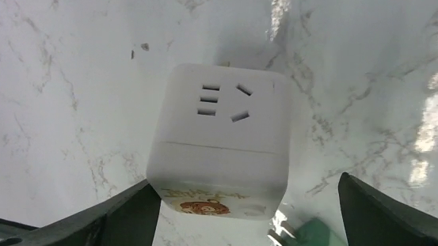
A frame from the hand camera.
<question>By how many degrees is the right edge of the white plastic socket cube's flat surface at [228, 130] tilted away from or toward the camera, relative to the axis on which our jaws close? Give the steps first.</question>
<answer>Normal (right, down, forward): (-0.05, -0.52, -0.86)
Line between the fingertips: (0.99, -0.01, -0.11)
Result: Away by 3 degrees</answer>
